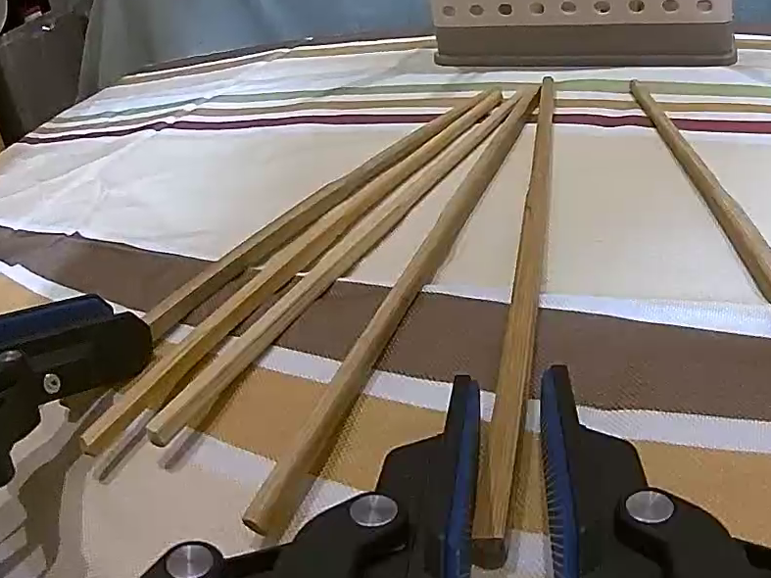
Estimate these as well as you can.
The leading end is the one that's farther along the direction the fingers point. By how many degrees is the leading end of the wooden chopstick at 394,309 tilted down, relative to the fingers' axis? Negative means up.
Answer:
-21
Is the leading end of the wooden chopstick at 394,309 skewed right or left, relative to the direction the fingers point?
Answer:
Right
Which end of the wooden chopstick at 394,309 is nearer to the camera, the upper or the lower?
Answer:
The lower end
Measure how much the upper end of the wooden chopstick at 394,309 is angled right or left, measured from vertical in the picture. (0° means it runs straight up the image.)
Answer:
32° right
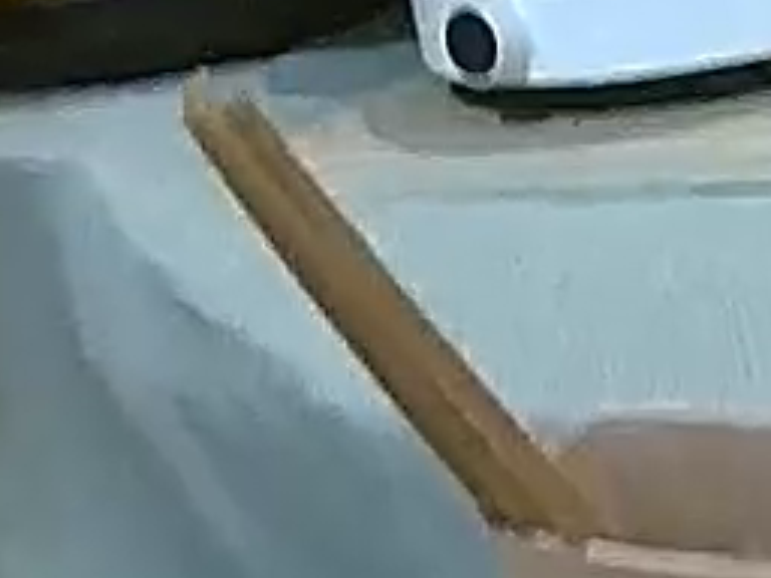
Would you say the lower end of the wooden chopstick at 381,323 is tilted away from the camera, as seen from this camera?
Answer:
Yep
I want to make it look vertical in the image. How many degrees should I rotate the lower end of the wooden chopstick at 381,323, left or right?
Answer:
Turn it 39° left
